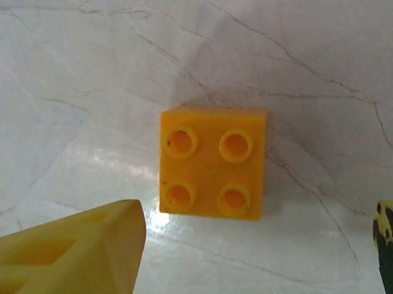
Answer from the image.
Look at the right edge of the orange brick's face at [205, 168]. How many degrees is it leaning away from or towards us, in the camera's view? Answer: towards by 14 deg
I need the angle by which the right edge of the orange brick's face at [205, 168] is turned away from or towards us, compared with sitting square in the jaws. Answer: towards by 5 deg
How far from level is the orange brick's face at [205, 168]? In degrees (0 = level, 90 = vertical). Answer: 1 deg
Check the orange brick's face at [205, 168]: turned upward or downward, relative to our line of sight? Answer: down
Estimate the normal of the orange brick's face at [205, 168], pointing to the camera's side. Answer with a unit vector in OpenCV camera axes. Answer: [-0.26, 0.25, -0.93]
